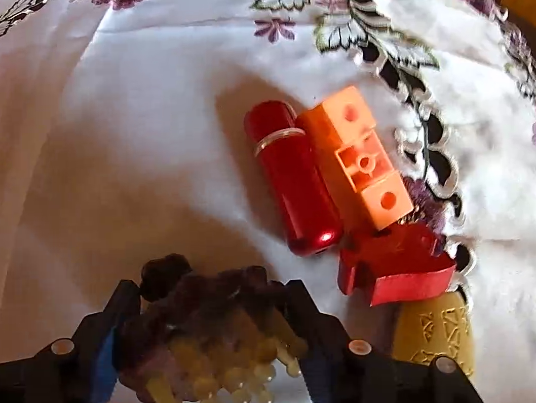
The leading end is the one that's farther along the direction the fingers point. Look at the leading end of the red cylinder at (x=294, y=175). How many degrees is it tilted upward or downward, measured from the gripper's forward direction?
55° up
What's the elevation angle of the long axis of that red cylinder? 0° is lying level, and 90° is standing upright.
2°
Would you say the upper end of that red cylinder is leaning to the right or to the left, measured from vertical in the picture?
left
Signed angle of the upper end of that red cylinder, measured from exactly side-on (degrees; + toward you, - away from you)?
-20
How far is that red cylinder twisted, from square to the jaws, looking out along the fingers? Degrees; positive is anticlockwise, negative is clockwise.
18
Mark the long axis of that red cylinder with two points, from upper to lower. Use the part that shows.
(x=263, y=102) and (x=322, y=251)
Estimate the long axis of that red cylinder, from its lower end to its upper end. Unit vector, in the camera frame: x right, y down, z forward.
x=-0.31, y=-0.91, z=0.28
